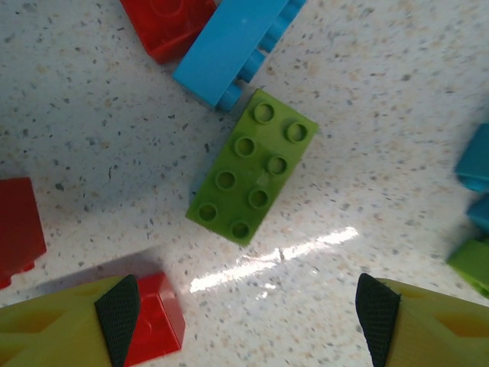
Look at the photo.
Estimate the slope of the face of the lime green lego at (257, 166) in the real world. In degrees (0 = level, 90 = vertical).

2 degrees

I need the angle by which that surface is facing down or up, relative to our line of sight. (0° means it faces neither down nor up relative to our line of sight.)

down by 4 degrees

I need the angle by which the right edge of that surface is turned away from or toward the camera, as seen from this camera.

away from the camera by 7 degrees

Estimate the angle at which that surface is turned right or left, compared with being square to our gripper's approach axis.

right by 6 degrees

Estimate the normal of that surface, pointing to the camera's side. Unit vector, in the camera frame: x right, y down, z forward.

(0.08, 0.13, -0.99)

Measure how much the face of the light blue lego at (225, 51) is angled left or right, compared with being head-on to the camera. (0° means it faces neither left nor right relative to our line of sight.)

right by 3 degrees

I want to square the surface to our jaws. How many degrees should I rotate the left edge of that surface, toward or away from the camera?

turn it away from the camera by 7 degrees

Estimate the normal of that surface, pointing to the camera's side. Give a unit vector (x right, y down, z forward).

(0.10, 0.20, -0.97)

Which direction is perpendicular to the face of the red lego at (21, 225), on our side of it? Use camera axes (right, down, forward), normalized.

(0.99, -0.11, 0.04)

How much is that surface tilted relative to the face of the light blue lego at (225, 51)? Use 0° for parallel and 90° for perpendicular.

87 degrees

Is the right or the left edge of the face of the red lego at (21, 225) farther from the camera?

the right edge

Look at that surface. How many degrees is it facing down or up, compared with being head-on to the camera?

up by 7 degrees

